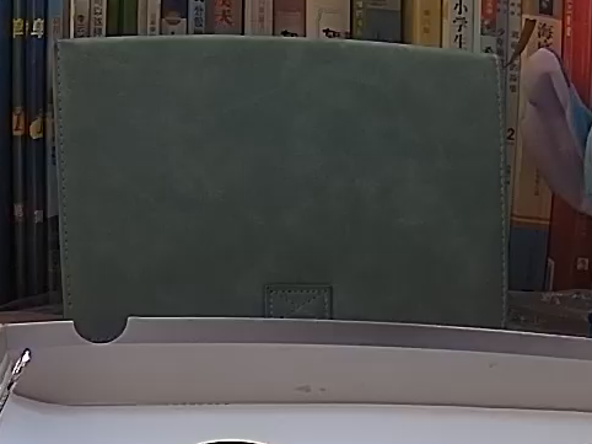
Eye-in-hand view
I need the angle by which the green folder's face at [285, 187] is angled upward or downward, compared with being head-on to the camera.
6° up
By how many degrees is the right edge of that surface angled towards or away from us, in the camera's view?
11° away
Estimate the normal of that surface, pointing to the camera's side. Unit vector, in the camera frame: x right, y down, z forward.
[0.21, -0.07, -0.98]
